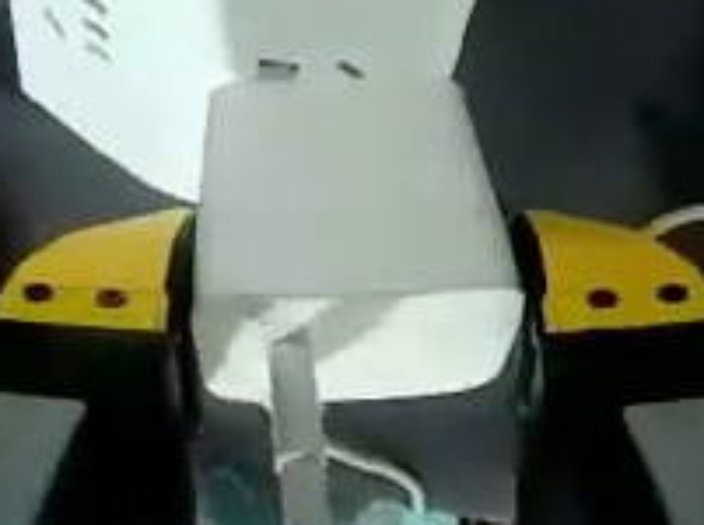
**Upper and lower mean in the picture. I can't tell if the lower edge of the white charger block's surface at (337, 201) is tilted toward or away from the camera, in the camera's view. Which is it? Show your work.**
Normal (right, down, forward): x=-0.04, y=-0.61, z=-0.79
Result: Toward

